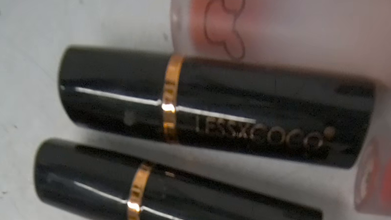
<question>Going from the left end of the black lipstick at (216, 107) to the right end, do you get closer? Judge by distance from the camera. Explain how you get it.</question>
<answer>Ends: right (368, 125); left (59, 88)
Axis, left to right (right, down, forward): x=0.97, y=0.09, z=-0.21
Result: yes</answer>
